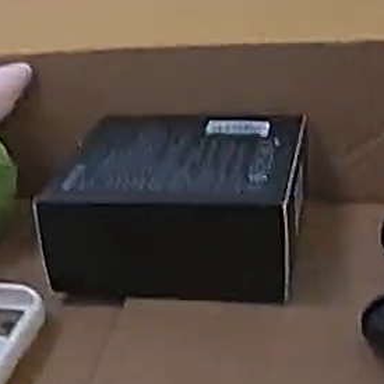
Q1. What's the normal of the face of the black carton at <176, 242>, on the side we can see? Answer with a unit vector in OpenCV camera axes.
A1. (-0.18, 0.40, -0.90)

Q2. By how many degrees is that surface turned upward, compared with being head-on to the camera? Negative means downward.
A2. -27

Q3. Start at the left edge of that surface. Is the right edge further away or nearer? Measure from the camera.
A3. Nearer.

